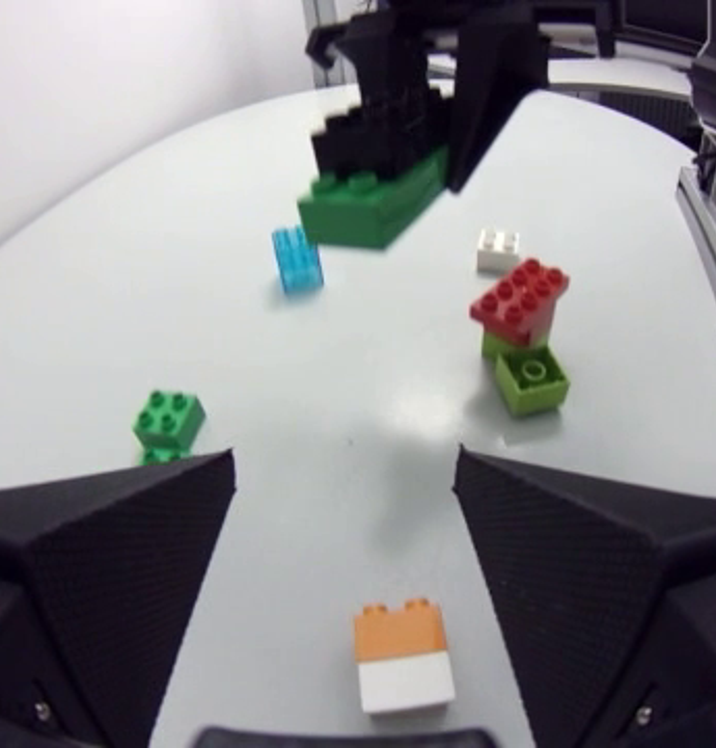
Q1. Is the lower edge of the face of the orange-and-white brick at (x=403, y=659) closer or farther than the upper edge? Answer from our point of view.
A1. Closer

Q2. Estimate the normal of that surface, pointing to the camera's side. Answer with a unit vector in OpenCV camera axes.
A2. [-0.11, -0.70, -0.71]

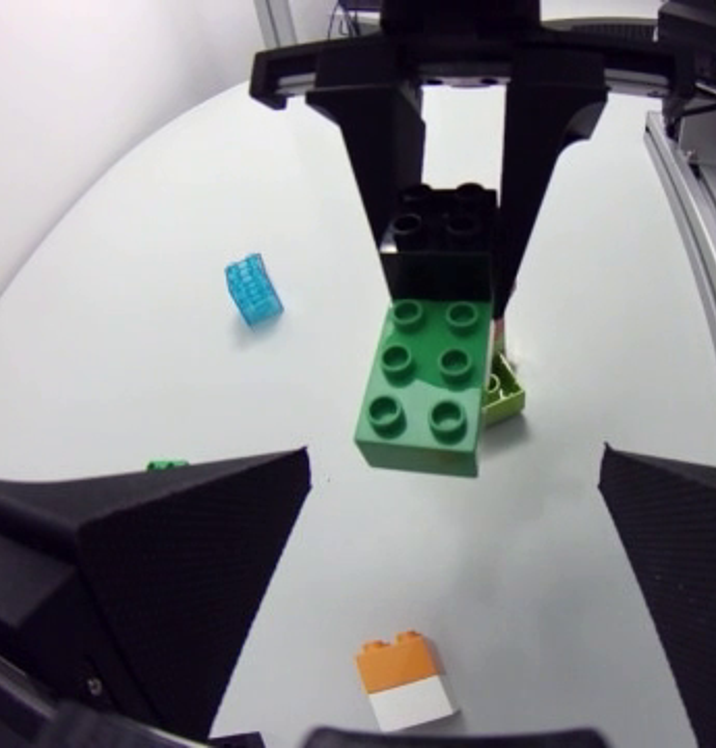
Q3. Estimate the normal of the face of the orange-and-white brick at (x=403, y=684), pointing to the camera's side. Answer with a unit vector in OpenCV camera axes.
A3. [-0.26, -0.58, -0.77]

